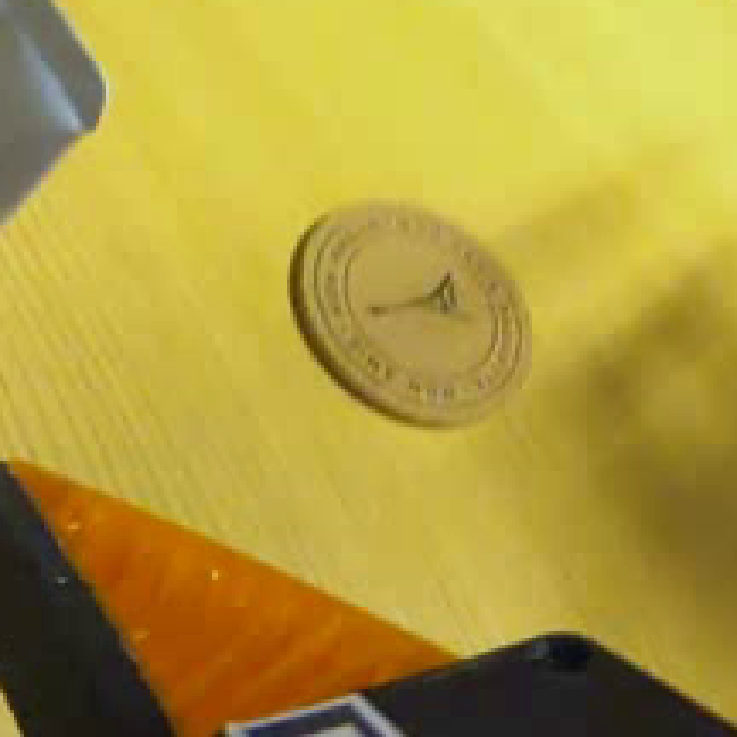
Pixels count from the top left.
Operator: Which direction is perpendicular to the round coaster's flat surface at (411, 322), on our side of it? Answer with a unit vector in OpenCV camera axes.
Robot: x=0.56, y=-0.45, z=-0.70
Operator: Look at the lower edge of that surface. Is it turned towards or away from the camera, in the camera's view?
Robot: Towards
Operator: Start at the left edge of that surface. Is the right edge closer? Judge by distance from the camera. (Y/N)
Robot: N
